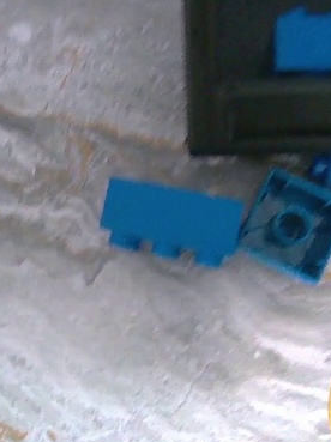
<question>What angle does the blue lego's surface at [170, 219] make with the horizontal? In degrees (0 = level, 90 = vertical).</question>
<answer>1°</answer>
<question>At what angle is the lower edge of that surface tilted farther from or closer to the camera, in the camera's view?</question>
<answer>6° closer</answer>
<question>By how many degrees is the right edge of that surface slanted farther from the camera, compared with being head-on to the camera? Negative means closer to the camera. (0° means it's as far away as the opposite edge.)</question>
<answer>-4</answer>
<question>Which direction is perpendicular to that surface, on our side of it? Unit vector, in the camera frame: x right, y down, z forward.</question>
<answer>[-0.07, -0.11, -0.99]</answer>
